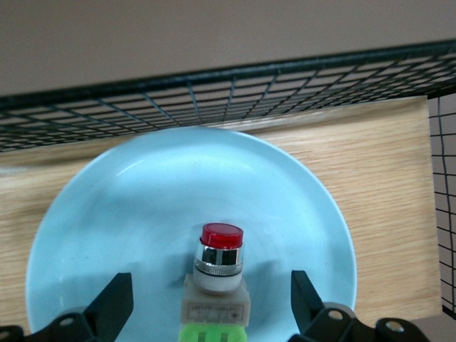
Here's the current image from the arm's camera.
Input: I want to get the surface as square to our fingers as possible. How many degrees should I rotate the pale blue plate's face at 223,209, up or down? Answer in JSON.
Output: {"turn": "none", "degrees": 0}
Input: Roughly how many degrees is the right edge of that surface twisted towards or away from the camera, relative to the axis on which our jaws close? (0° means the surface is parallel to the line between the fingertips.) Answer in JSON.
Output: {"direction": "away", "degrees": 4}
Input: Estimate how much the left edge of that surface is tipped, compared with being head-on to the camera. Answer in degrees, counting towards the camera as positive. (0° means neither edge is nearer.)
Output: 2
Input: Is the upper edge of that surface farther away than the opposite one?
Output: No
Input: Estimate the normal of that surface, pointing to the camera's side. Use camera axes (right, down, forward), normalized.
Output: (0.05, 0.08, -1.00)
